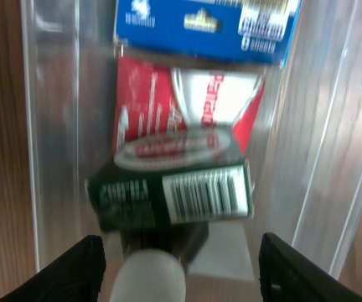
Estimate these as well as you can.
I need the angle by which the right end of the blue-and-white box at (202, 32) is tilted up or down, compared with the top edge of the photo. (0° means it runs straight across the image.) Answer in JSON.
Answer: {"direction": "down", "degrees": 4}
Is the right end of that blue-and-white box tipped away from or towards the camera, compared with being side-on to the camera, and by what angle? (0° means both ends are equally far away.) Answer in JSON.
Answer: {"direction": "none", "degrees": 0}
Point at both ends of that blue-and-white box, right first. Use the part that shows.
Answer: (293, 38) and (114, 27)
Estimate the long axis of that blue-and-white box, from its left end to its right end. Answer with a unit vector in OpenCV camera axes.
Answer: (1.00, 0.09, -0.03)
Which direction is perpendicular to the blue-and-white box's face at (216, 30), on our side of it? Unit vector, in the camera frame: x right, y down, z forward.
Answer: (-0.05, 0.25, -0.97)
